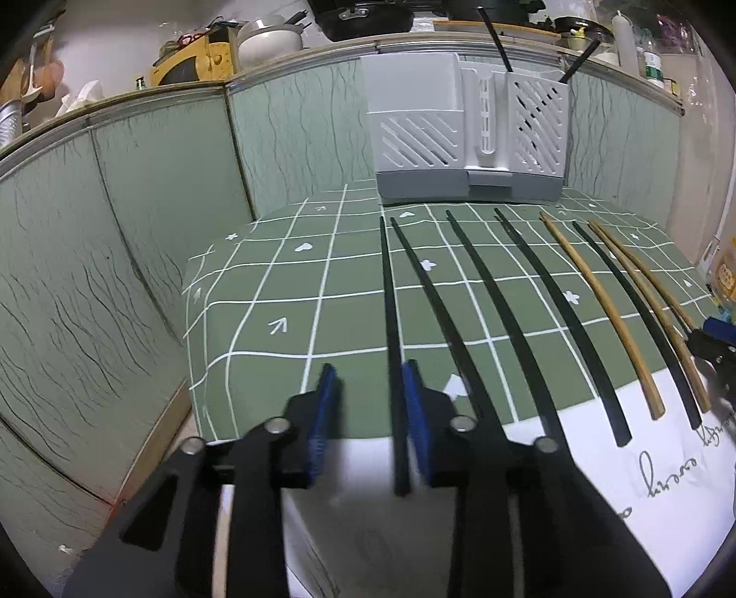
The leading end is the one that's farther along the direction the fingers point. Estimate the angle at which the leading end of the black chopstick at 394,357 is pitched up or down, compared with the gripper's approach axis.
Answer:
24 deg up.
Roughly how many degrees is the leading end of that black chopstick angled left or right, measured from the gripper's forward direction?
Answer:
1 deg right.
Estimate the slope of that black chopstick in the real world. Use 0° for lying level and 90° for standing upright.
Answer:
0 deg.
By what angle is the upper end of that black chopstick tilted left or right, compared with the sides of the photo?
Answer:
4 deg left.
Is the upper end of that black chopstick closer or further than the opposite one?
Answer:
Further.
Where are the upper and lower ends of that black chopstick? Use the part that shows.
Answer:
381,216 and 403,496
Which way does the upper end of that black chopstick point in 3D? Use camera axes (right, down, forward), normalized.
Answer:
(0.00, -0.62, 0.78)
